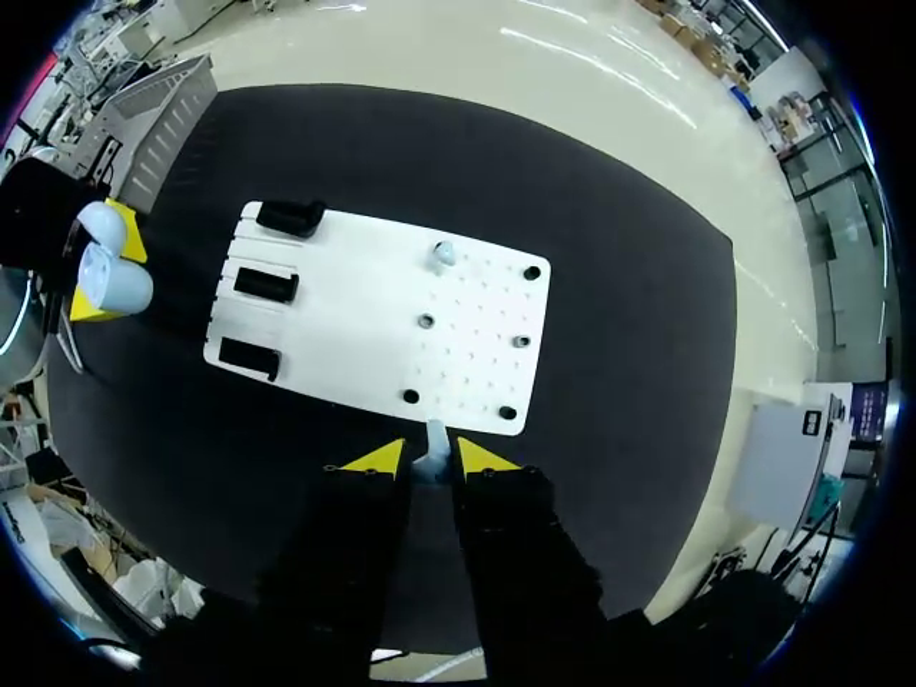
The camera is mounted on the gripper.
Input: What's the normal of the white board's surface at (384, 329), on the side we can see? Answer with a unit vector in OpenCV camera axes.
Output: (0.17, -0.04, -0.98)
